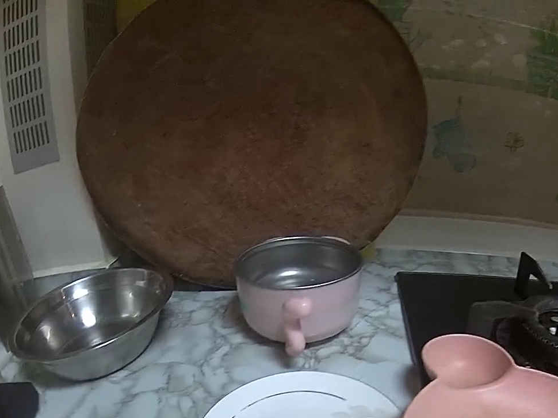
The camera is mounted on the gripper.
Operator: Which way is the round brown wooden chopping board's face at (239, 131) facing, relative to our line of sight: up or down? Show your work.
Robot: Normal (right, down, forward): (-0.02, 0.32, -0.95)
Result: Down.
